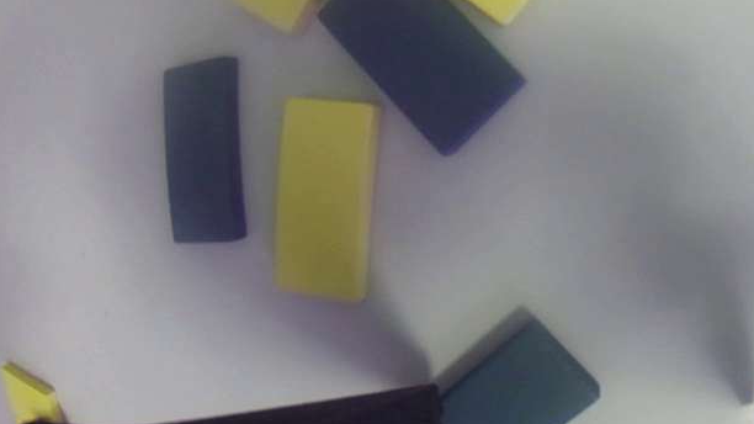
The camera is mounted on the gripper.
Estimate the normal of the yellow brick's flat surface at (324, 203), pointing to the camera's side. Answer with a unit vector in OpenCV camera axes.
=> x=-0.40, y=0.17, z=-0.90
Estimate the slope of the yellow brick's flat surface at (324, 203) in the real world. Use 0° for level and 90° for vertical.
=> 1 deg
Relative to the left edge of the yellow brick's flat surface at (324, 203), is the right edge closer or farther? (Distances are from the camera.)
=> closer
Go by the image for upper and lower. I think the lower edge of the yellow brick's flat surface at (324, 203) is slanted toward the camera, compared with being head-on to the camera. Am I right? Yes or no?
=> no
